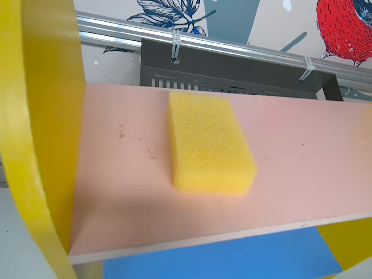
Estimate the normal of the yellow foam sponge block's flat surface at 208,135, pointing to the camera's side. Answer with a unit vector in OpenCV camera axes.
[0.20, -0.76, -0.63]

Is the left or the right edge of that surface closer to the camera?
Left

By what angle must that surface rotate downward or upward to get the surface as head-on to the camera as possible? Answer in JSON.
{"turn": "down", "degrees": 52}

